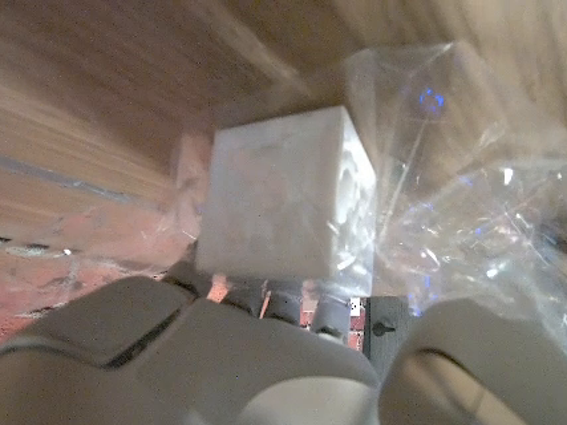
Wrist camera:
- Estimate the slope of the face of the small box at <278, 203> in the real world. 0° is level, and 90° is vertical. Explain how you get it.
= Normal (right, down, forward): x=-0.47, y=-0.24, z=-0.85
Up: x=-0.08, y=0.94, z=-0.32
Result: 85°
